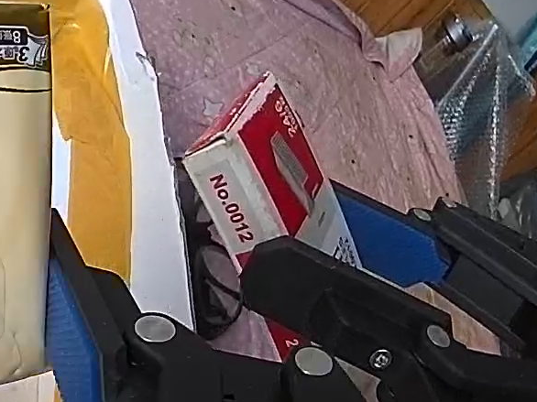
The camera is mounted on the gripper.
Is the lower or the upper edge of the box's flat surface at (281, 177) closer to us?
The lower edge.
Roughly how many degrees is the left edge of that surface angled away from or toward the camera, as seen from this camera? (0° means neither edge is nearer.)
Toward the camera by 60°.
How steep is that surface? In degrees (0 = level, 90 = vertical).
11°.
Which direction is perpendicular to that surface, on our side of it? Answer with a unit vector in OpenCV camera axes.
(0.83, -0.23, -0.51)
